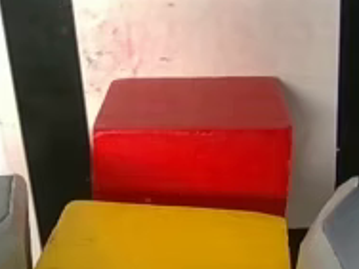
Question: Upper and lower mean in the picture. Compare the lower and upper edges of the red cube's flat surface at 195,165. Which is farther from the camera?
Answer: lower

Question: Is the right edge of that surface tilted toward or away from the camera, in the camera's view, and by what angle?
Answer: 0°

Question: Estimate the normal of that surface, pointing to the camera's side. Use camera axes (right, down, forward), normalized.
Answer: x=-0.03, y=0.23, z=-0.97

